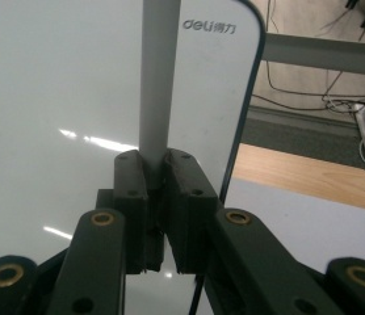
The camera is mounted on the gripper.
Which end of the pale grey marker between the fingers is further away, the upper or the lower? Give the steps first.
Ends: upper column 162, row 0; lower column 151, row 188
Axis, lower to upper (right, down, forward): x=0.10, y=-0.87, z=-0.48
Result: the lower end
